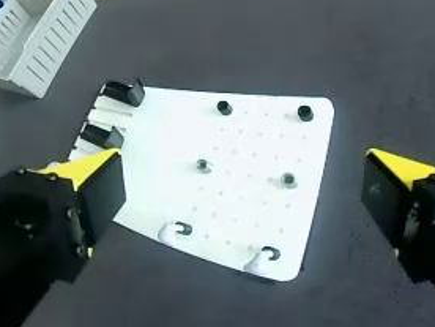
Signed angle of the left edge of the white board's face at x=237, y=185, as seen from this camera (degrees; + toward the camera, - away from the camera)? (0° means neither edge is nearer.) -24
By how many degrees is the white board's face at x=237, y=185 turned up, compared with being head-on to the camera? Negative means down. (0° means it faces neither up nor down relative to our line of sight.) 17
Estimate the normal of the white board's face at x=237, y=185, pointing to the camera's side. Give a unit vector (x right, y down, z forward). [-0.44, -0.34, -0.83]
